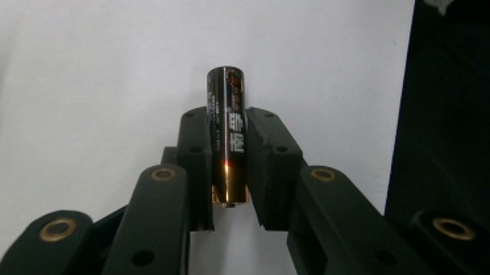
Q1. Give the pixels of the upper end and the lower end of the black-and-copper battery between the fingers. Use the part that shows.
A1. (225, 67) and (231, 205)

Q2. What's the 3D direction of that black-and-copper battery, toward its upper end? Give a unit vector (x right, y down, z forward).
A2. (-0.06, -0.94, 0.35)

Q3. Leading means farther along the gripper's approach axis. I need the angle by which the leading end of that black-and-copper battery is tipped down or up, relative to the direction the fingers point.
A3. 56° up

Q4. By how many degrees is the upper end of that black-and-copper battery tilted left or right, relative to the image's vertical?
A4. 2° left

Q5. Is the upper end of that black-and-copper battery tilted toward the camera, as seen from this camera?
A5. no

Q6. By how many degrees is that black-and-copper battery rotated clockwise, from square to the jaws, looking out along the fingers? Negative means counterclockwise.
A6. -1

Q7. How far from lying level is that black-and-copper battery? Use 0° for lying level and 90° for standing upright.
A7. 8°

